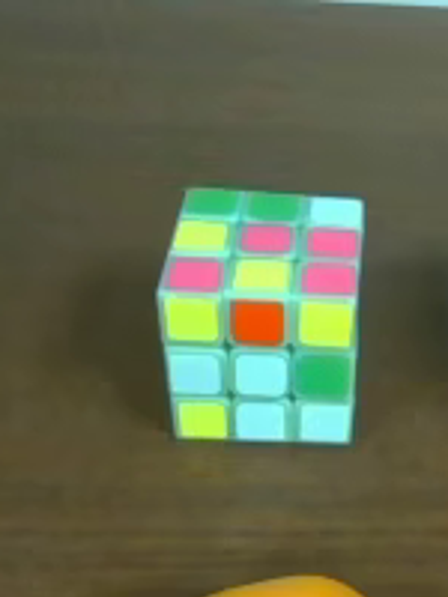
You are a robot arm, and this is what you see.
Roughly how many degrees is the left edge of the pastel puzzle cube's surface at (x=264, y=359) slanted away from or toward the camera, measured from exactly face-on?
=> 6° away
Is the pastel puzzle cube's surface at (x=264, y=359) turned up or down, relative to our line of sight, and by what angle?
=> 44° down
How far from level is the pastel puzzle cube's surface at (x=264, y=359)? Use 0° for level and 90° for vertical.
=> 85°
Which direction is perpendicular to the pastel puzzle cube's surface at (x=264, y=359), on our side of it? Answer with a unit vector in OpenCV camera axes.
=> (-0.10, 0.65, -0.75)
